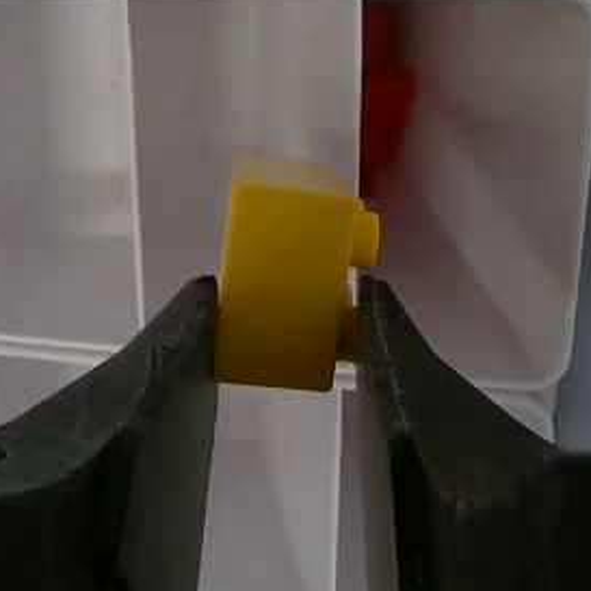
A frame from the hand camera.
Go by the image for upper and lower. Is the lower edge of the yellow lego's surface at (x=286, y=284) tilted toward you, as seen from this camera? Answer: no
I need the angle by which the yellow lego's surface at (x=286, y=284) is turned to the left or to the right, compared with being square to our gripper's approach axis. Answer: to the right by 3°
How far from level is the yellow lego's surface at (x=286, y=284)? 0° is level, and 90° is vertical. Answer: 17°
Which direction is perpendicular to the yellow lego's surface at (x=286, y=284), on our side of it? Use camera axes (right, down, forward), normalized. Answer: x=0.00, y=0.25, z=-0.97
